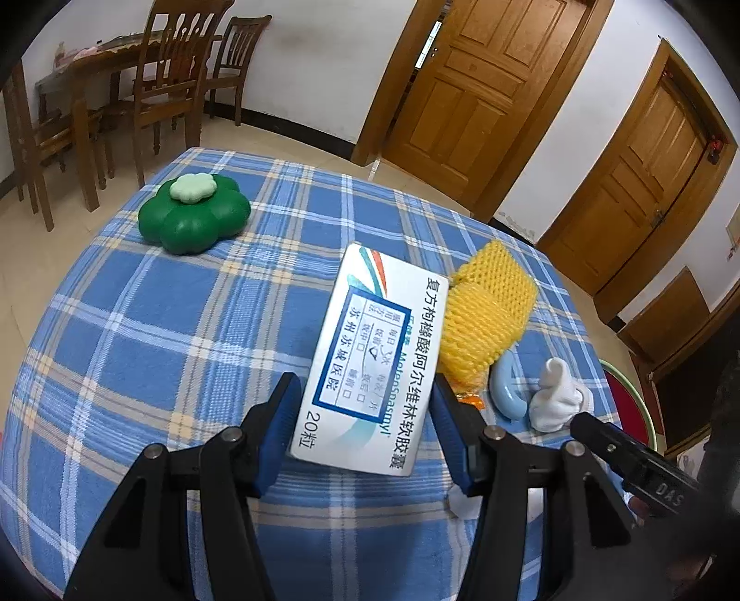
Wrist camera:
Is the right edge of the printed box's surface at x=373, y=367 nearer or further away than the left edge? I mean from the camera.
further away
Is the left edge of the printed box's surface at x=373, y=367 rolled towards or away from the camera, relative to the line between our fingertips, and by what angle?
15 degrees towards
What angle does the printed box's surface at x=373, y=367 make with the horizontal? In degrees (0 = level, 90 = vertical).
23 degrees
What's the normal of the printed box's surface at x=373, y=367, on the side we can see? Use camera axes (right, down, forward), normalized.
x=0.28, y=-0.28, z=-0.92
